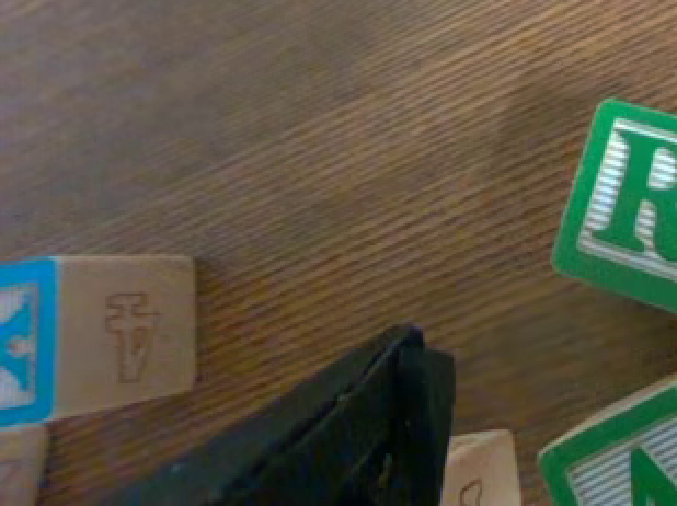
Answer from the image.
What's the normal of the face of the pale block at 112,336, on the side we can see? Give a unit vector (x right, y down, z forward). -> (0.76, -0.07, -0.64)
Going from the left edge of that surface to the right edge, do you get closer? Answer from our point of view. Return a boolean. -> False
